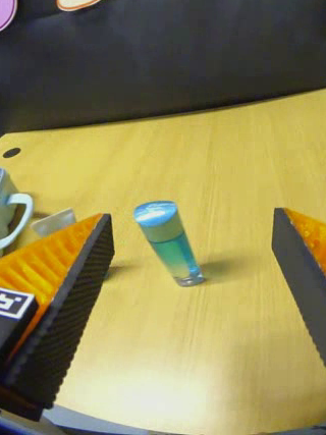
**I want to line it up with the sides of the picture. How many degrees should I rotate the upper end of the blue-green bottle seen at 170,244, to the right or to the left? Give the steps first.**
Ends: upper 151,201; lower 192,286
Result: turn it to the right by 26 degrees

